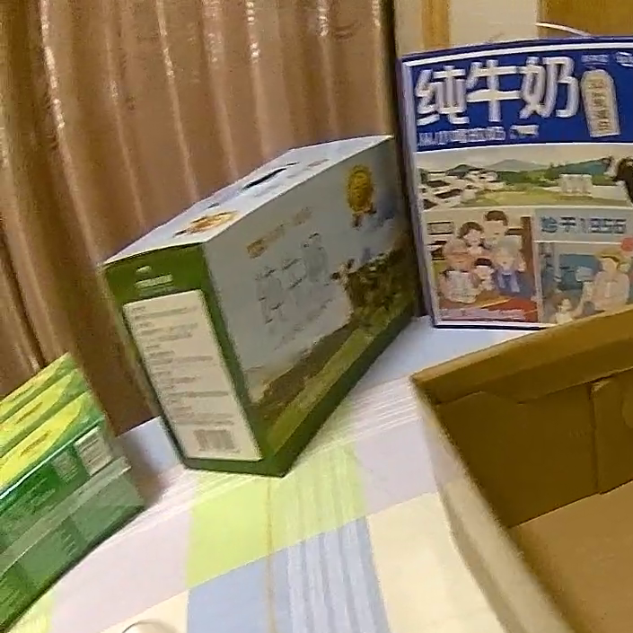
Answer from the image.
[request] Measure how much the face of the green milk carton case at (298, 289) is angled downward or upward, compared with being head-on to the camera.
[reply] Upward by 3°
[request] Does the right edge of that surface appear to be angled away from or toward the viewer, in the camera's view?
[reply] Away from the viewer
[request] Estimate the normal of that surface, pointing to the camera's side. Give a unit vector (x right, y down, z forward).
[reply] x=0.80, y=-0.01, z=-0.60
